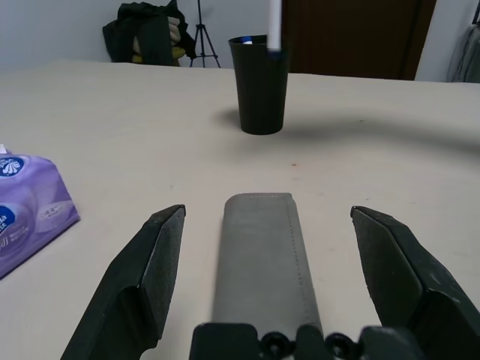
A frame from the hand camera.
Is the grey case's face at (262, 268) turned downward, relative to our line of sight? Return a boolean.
false
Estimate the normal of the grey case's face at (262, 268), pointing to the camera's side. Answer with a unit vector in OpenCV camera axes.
[-0.04, -0.83, -0.56]
